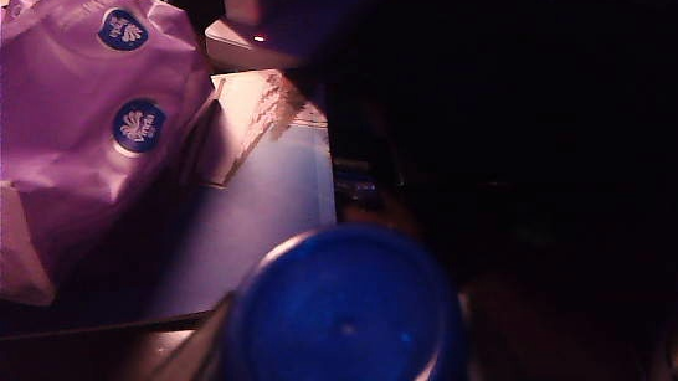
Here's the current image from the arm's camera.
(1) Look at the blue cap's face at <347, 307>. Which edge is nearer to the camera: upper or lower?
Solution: the lower edge
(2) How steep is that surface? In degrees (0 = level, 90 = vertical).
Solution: 5 degrees
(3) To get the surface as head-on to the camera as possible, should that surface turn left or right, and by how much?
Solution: turn it 2 degrees right
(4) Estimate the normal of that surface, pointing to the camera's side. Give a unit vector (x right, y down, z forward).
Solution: [-0.03, -0.58, -0.81]
